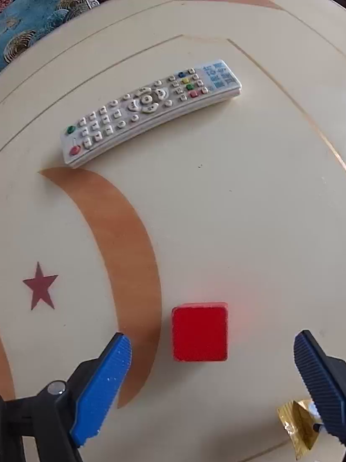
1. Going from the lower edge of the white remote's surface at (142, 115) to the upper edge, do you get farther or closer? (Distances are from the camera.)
farther
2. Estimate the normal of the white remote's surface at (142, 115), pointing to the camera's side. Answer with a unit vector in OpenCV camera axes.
x=-0.20, y=-0.17, z=-0.97
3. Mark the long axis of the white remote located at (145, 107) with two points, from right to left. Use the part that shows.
(237, 74) and (61, 155)
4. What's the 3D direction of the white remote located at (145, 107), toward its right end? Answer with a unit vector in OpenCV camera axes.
x=0.90, y=-0.42, z=-0.11
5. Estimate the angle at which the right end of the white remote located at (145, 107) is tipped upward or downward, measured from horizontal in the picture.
25 degrees up
